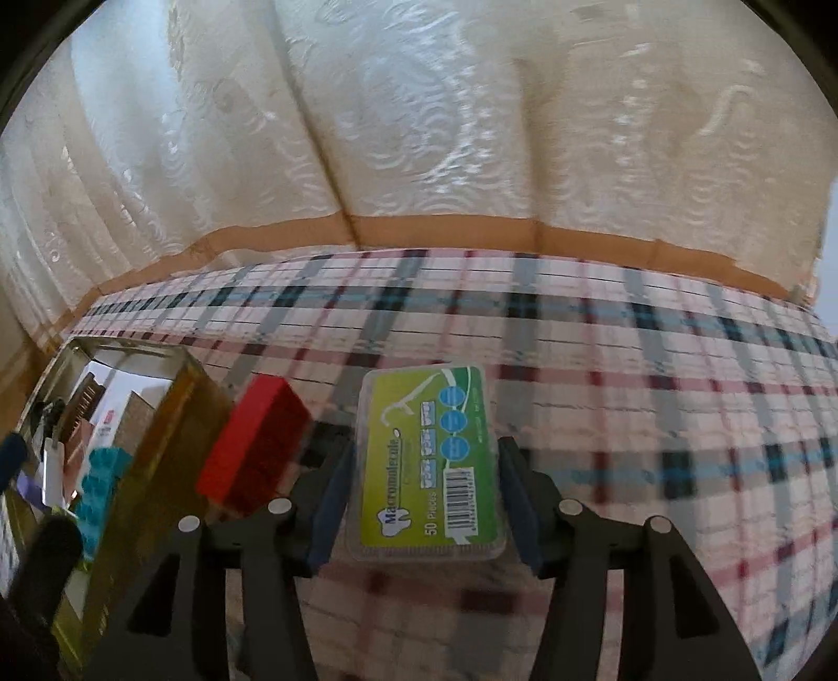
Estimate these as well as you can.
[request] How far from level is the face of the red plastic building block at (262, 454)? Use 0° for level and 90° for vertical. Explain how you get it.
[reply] Normal (right, down, forward): x=0.96, y=0.09, z=-0.28
Up: x=-0.13, y=-0.69, z=-0.71
Result: 90 deg
